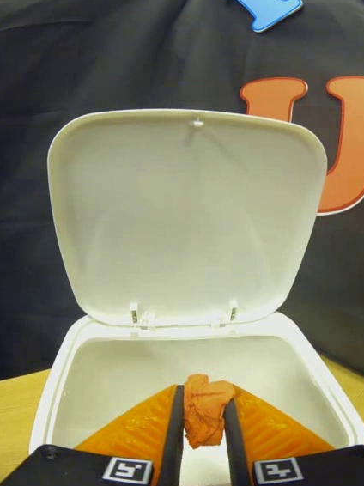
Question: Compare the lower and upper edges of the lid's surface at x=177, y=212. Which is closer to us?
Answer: the upper edge

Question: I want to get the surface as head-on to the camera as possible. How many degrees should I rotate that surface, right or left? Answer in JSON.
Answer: {"turn": "left", "degrees": 4}

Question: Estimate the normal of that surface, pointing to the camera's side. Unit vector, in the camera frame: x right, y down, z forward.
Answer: [0.08, 0.44, -0.90]

